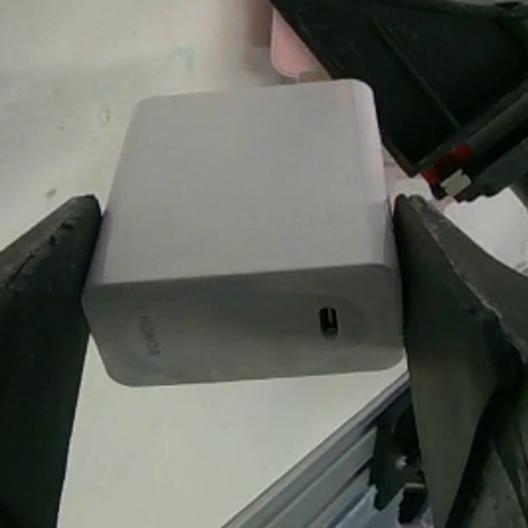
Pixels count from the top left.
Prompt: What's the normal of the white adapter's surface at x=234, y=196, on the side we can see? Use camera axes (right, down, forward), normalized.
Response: (-0.09, -0.72, -0.69)

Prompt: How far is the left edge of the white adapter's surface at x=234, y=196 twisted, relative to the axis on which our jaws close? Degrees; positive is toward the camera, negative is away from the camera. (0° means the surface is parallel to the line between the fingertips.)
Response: -5

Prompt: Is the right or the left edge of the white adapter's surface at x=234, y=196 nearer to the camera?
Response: The right edge

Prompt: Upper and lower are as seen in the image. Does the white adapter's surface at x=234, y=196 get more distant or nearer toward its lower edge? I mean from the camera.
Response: Nearer

